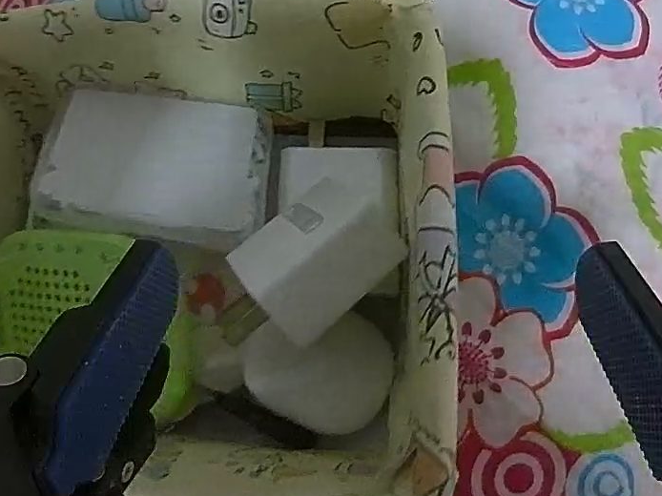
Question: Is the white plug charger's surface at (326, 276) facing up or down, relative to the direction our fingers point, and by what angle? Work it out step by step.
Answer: Normal (right, down, forward): (0.36, 0.23, -0.91)
Fingers: (0.07, -0.50, 0.86)
Result: 15 deg up.

